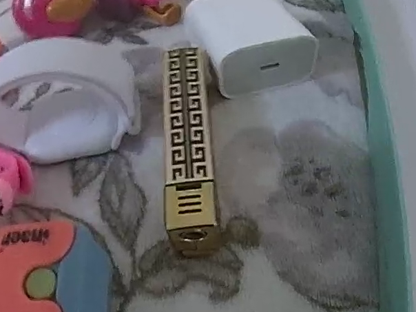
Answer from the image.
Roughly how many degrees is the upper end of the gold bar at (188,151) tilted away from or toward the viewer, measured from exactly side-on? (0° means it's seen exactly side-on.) Away by 38 deg
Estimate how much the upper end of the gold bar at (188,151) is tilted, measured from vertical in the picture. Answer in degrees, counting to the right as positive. -3
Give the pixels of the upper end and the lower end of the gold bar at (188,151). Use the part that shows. (183,47) and (193,256)
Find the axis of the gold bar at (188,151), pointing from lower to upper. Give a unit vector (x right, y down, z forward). [-0.05, -0.82, 0.57]
